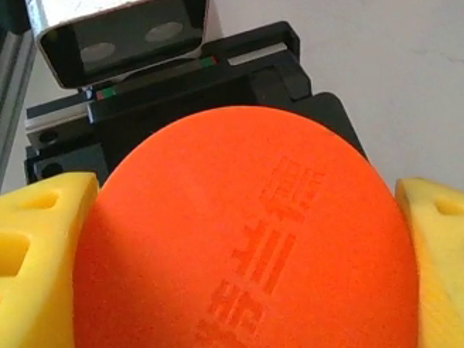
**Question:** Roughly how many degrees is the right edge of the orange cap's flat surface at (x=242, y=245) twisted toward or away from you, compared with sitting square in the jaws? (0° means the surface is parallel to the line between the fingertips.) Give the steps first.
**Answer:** Normal (right, down, forward): (0.03, -0.26, -0.97)
Line between the fingertips: (1.00, 0.01, -0.02)
Result: 3 degrees away.

